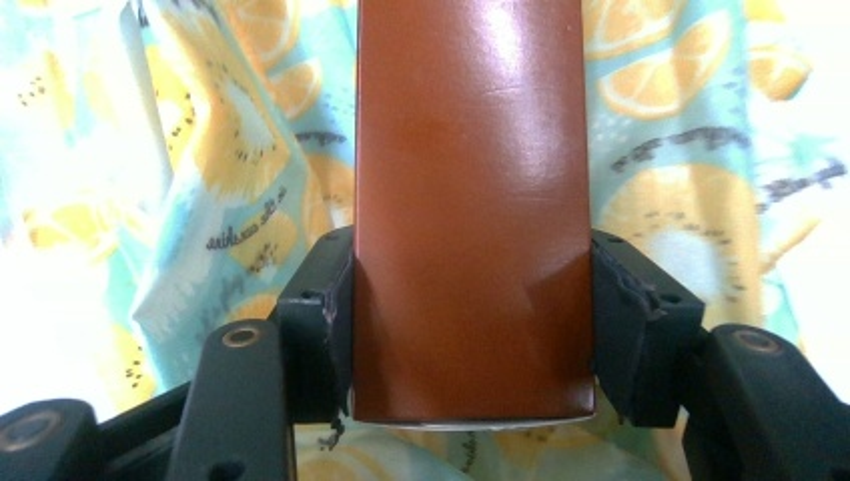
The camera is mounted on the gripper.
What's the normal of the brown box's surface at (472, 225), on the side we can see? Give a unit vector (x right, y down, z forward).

(0.01, -0.11, -0.99)

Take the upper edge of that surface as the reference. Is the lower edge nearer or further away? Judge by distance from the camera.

Nearer.

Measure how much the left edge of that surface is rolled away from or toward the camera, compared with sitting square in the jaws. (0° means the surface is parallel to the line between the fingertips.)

0 deg.

